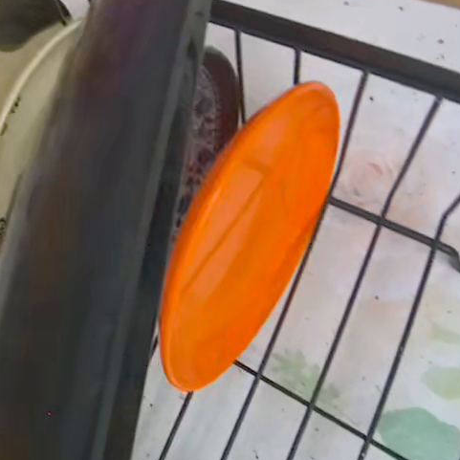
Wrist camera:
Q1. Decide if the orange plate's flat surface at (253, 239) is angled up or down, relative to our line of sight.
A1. Down

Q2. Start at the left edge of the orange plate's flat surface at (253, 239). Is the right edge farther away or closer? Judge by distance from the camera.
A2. Farther away

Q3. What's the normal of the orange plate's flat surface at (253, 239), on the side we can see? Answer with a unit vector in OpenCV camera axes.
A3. [0.83, 0.40, -0.38]

